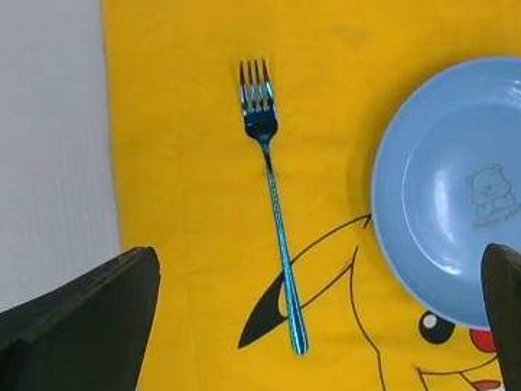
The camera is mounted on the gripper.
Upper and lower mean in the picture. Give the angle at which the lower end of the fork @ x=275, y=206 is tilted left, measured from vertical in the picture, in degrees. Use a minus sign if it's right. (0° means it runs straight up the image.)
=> -10
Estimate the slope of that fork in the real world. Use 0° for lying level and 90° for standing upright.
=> 1 degree.
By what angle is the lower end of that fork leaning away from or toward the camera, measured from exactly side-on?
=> 5 degrees away.
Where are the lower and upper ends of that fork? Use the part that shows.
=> x=302, y=355 and x=250, y=60
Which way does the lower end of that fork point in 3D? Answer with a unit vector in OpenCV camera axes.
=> [0.18, 0.98, 0.06]
